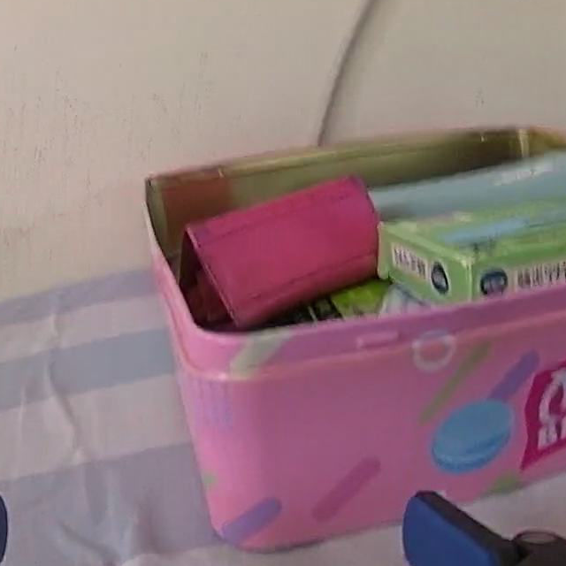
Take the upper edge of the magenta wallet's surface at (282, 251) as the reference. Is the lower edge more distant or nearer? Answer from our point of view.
nearer
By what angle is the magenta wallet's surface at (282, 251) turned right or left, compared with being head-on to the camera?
19 degrees right
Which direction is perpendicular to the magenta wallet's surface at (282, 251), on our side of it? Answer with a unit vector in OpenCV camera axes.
(0.30, -0.37, -0.88)
